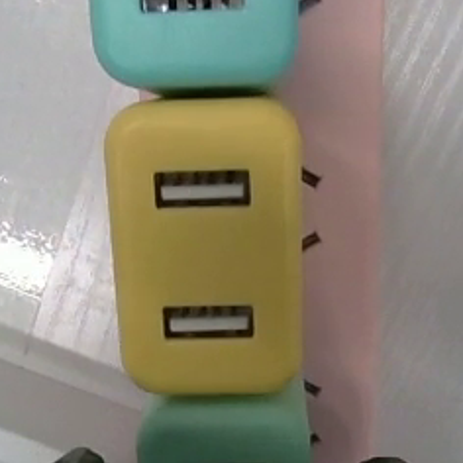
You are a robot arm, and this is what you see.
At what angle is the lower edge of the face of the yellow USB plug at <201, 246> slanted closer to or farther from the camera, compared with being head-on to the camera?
10° farther
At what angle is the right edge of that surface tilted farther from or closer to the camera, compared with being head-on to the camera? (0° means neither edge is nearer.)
5° closer
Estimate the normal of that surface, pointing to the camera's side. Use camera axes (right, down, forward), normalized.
[-0.05, 0.15, -0.99]
